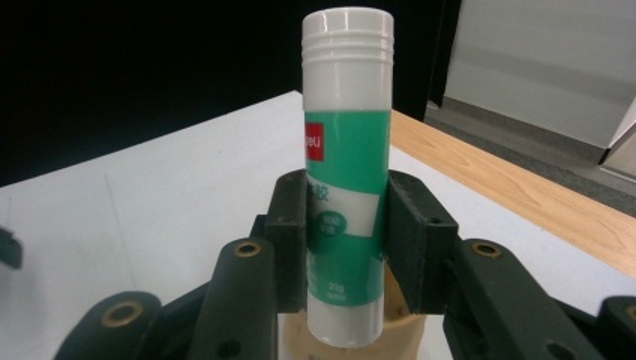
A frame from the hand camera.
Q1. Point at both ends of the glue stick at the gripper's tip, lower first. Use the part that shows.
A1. <348, 347> and <347, 7>

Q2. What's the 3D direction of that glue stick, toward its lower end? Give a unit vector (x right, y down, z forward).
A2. [0.02, 0.98, 0.17]

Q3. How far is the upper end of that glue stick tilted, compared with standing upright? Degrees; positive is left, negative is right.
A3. -1

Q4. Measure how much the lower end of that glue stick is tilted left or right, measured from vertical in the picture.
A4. 0 deg

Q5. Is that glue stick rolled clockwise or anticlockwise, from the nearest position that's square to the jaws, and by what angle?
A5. anticlockwise by 1 deg

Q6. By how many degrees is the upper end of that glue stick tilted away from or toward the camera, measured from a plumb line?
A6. away by 28 deg

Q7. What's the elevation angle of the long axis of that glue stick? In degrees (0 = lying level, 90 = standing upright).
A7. 62 deg

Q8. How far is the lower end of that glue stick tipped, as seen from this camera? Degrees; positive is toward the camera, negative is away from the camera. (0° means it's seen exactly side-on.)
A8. -12

